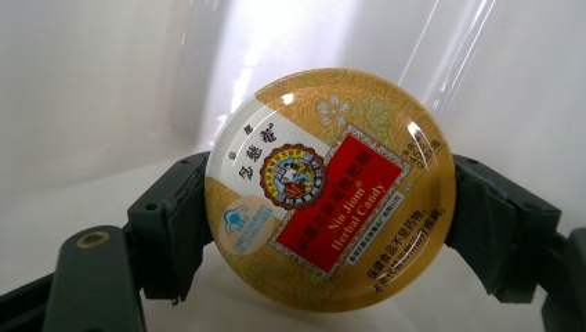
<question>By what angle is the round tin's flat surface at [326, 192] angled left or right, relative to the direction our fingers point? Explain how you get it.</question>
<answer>Normal (right, down, forward): x=-0.04, y=0.16, z=-0.99
Fingers: x=0.00, y=-0.30, z=0.95
Result: Left by 2°</answer>
